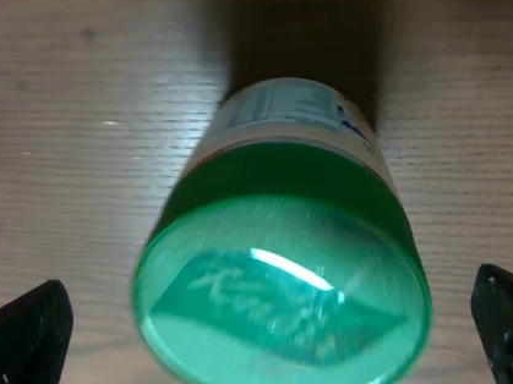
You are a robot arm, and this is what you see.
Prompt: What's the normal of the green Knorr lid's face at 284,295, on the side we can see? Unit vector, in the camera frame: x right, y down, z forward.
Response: x=-0.10, y=0.49, z=-0.87

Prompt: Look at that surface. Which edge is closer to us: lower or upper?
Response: the upper edge

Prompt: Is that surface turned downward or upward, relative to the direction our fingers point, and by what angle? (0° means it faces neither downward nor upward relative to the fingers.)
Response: 1° downward

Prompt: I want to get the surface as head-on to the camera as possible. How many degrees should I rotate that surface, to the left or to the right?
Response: turn it 3° to the right

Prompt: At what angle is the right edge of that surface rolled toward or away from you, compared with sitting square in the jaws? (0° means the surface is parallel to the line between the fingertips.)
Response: 5° toward me

